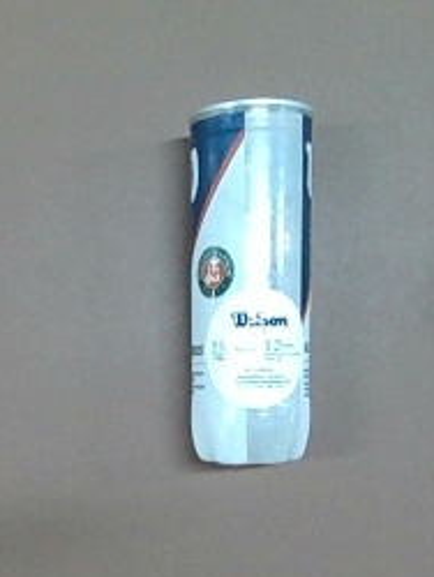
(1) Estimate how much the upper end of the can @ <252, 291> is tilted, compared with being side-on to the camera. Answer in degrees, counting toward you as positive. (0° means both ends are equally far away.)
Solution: -8
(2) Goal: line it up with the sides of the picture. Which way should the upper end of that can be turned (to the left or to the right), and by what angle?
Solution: turn it 2 degrees left
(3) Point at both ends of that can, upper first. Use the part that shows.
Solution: <257, 98> and <246, 465>
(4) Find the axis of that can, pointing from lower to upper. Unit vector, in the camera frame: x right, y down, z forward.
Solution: x=0.01, y=-0.99, z=0.13
